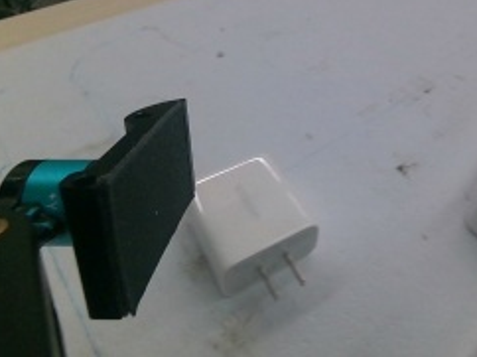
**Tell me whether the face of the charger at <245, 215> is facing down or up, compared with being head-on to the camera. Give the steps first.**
Normal (right, down, forward): x=-0.09, y=-0.59, z=-0.80
Result: Up.

